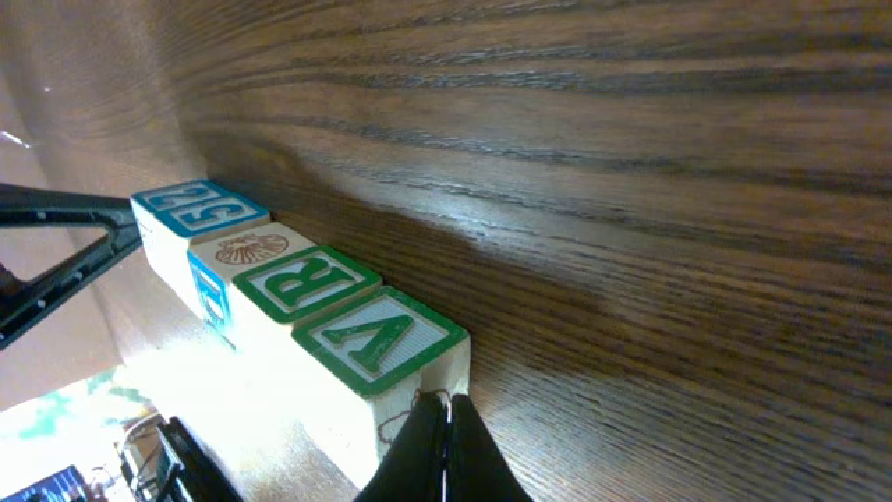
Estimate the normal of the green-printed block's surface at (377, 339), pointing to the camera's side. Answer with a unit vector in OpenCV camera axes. [0.01, -0.87, -0.49]
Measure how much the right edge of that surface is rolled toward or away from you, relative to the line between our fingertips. 0 degrees
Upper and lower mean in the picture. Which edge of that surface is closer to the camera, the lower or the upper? the lower edge
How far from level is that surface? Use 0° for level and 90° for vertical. 86 degrees
